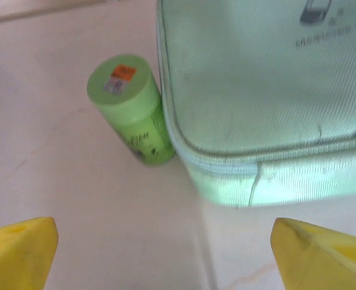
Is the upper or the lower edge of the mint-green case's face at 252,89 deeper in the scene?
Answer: upper
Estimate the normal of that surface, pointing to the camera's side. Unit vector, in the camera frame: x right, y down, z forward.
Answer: x=-0.16, y=-0.45, z=-0.88
